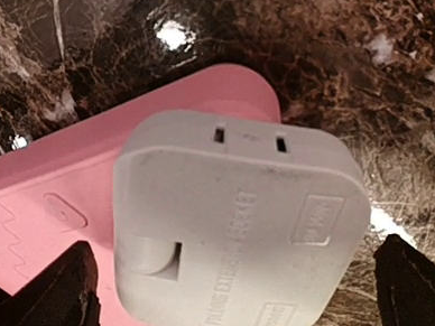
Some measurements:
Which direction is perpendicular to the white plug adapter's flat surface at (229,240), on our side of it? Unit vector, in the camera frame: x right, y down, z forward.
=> [-0.07, 0.55, -0.83]
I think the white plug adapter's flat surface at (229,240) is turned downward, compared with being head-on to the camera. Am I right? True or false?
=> True.
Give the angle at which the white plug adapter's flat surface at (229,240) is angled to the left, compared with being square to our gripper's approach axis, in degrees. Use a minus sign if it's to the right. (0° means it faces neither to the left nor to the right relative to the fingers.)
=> 2
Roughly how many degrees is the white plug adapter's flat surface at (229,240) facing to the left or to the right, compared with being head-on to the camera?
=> 3 deg left.
